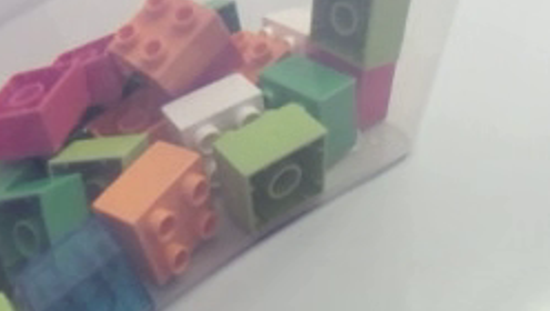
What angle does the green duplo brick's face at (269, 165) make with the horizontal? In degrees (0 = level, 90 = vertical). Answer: 84°
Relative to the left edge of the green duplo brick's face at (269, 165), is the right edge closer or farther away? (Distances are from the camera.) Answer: farther away
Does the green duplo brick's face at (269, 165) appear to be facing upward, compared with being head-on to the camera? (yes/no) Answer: no
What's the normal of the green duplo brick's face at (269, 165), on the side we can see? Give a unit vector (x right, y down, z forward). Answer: [0.57, 0.56, -0.60]
